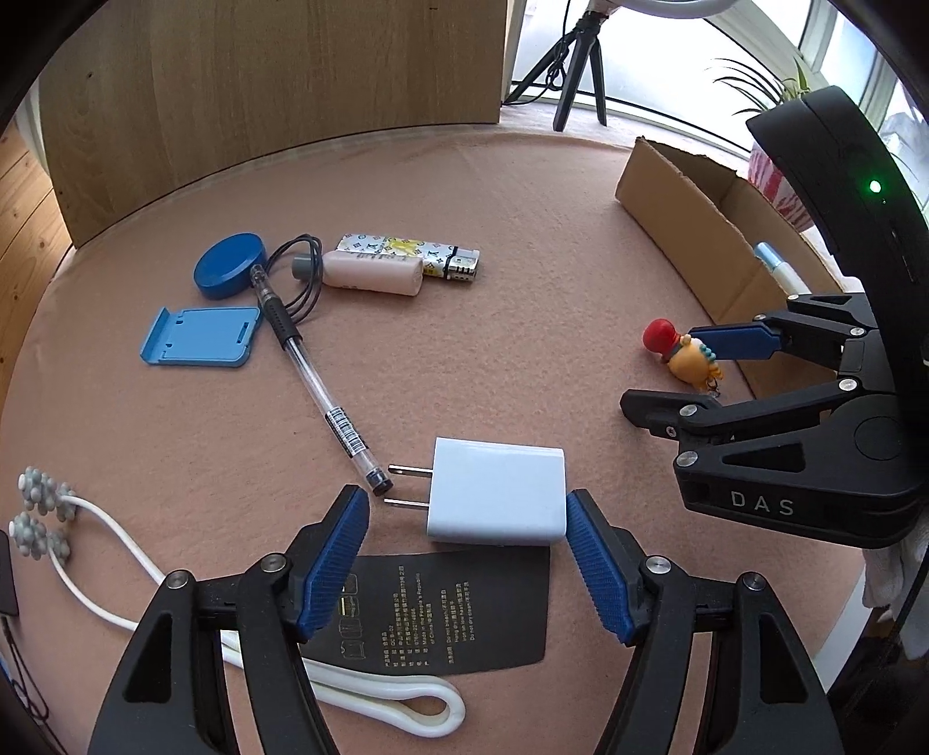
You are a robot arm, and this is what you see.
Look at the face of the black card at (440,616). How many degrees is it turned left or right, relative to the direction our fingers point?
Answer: right by 6 degrees
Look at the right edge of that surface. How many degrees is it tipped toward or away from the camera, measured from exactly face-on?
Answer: away from the camera by 1 degree
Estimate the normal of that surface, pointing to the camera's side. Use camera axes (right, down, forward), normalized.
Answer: [0.09, -0.48, -0.87]
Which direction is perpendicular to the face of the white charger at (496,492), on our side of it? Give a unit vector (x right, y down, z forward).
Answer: [0.08, -0.53, -0.85]
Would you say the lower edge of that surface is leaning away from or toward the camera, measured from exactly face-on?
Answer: toward the camera
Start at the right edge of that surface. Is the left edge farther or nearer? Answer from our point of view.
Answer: nearer
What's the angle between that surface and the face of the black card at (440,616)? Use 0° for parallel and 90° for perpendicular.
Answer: 3 degrees
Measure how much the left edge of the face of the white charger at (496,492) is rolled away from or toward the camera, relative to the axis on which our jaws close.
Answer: toward the camera by 4 degrees
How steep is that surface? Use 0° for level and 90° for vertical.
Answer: 1 degree
